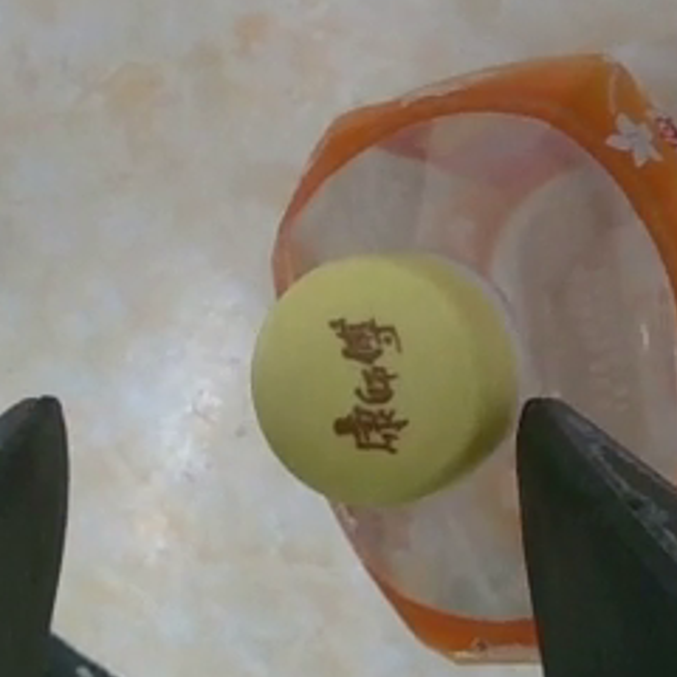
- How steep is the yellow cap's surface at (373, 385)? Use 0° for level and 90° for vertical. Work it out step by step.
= Normal (right, down, forward): [-0.21, 0.03, -0.98]
Up: [-0.44, 0.03, -0.90]
Result: 14°
